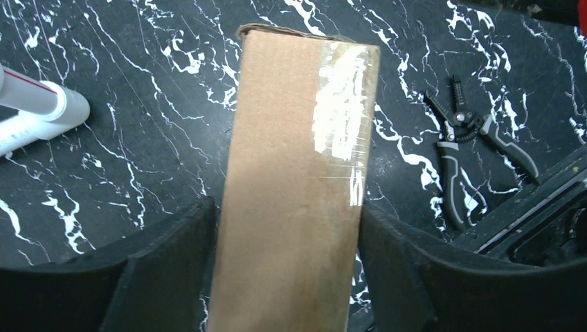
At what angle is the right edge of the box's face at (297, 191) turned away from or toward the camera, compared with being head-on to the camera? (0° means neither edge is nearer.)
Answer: Away by 3 degrees
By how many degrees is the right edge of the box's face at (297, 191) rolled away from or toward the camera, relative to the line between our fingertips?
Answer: Away by 1 degree
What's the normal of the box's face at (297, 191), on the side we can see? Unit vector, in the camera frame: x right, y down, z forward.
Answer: x=0.03, y=-0.05, z=-1.00
